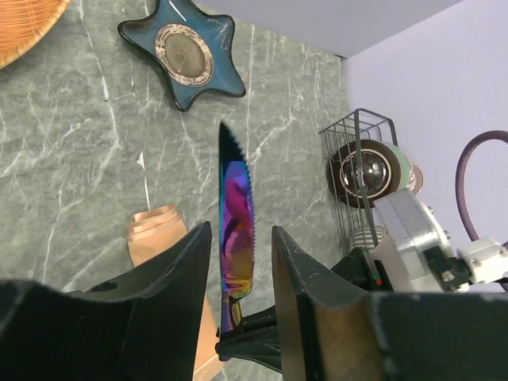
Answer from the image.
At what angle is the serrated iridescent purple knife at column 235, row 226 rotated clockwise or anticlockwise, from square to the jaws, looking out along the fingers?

clockwise by 1°

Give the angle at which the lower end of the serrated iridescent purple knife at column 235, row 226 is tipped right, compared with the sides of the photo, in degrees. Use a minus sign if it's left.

0

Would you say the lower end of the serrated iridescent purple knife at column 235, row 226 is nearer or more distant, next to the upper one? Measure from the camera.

more distant

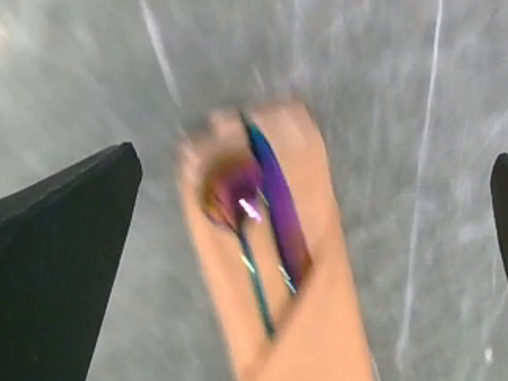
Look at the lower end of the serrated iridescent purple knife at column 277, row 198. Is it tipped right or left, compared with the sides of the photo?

right

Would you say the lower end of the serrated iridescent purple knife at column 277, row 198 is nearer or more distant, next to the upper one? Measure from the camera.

more distant

